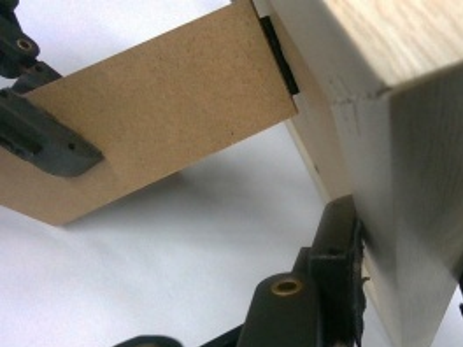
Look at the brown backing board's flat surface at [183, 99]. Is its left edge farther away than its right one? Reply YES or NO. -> YES
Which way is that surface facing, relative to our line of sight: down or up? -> Down.
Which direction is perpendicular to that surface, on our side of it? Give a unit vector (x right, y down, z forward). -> (-0.16, 0.39, -0.91)
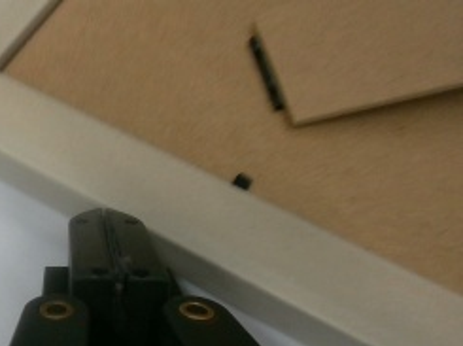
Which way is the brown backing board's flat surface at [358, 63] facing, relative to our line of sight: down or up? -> Up.
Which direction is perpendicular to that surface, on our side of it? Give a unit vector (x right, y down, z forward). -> (0.15, -0.42, -0.90)
